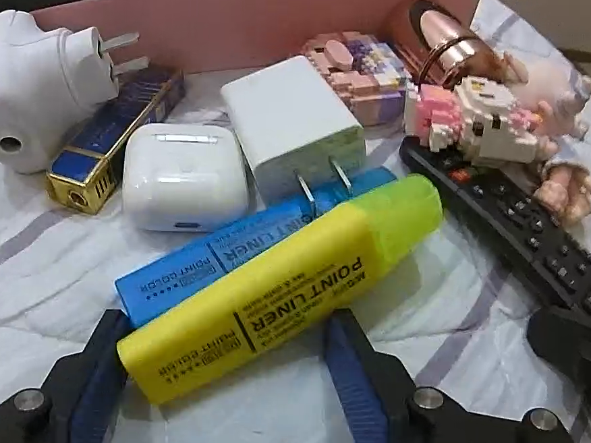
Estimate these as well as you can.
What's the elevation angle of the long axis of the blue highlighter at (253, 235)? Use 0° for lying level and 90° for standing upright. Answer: 0°
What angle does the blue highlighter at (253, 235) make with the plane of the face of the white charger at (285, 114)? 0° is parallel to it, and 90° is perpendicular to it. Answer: 17°
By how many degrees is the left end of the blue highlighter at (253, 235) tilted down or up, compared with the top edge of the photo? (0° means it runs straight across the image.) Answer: down by 28°
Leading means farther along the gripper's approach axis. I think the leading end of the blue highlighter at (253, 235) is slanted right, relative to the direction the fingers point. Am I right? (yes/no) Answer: yes
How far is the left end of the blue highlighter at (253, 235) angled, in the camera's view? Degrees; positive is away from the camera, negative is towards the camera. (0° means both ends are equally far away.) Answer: -24
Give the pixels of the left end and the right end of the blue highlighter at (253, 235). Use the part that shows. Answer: (120, 303) and (385, 164)
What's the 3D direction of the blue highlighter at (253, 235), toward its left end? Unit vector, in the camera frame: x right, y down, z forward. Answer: (-0.78, 0.42, -0.45)
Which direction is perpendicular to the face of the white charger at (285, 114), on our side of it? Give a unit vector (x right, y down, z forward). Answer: (-0.20, -0.56, -0.81)
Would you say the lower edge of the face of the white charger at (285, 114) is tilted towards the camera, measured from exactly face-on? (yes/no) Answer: yes
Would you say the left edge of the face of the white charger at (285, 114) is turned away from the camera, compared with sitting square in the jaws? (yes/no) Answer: yes
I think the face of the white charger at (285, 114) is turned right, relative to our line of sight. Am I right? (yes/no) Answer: no
